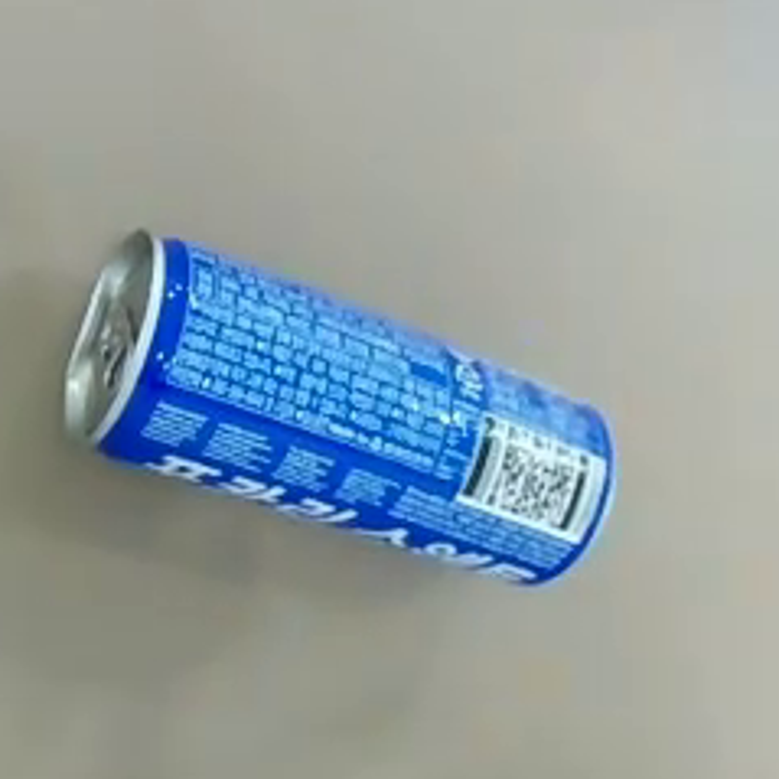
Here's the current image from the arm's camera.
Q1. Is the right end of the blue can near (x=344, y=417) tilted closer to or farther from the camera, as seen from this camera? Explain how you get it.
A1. Ends: right (x=604, y=518); left (x=81, y=327)
Axis, left to right (right, down, forward): x=0.83, y=0.31, z=0.46
Result: Farther.

